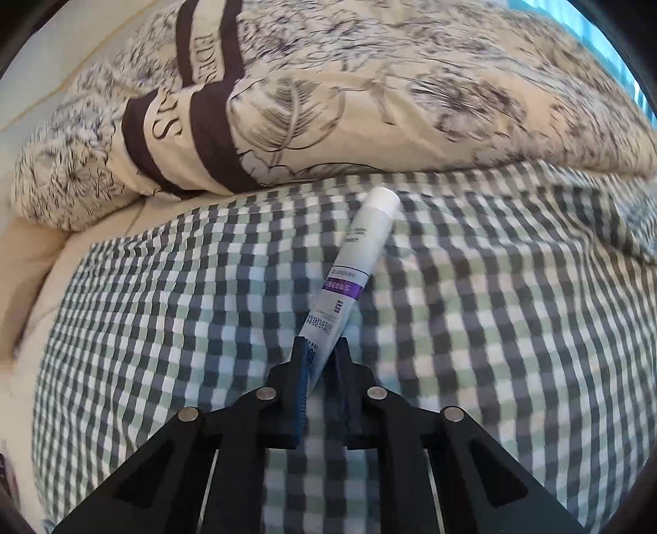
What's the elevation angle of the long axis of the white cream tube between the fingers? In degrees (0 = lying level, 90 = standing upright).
14 degrees
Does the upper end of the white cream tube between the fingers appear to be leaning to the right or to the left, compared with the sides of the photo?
right
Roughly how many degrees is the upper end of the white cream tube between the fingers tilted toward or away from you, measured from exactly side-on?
14 degrees away
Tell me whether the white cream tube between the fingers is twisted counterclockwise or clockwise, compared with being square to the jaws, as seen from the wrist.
CW
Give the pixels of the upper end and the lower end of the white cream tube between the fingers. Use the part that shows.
(384, 187) and (299, 386)
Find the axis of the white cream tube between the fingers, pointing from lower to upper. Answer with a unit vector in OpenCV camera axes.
x=0.39, y=-0.88, z=0.26
